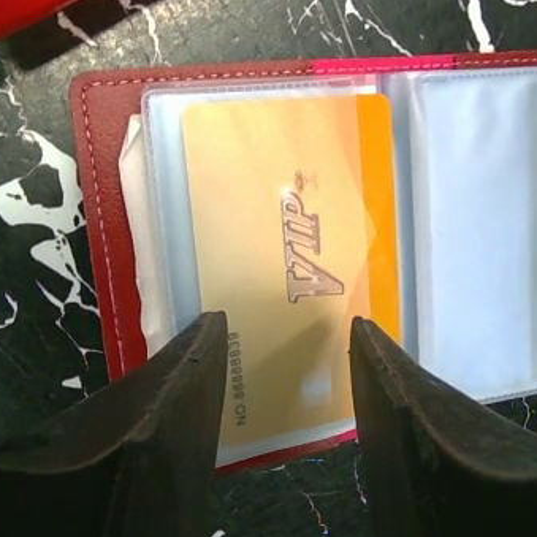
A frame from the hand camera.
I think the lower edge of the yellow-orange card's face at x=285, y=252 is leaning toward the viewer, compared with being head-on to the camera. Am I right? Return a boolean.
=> false
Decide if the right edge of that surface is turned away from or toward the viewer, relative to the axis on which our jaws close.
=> away from the viewer
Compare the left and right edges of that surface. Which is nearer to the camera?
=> the left edge
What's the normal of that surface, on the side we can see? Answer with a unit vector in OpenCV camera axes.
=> x=0.24, y=0.18, z=-0.95
